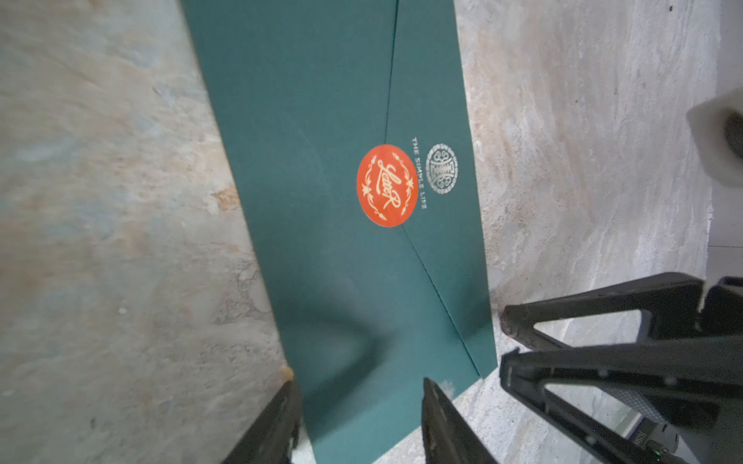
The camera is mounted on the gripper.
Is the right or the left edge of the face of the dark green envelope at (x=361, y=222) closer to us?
the left edge
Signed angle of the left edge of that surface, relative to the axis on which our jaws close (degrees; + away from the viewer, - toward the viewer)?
-28
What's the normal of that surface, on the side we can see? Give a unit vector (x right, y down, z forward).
[0.49, 0.06, -0.87]
